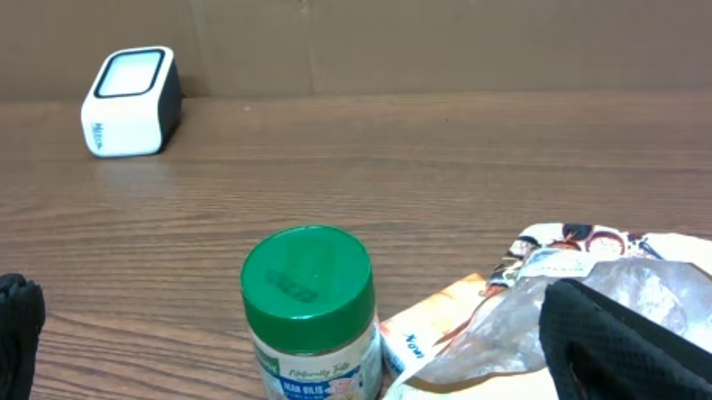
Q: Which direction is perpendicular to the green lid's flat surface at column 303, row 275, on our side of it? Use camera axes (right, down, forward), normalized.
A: (-0.11, -0.79, -0.60)
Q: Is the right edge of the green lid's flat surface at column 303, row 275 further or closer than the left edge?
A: Closer.
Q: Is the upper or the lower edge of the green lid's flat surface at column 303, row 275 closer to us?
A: Lower.
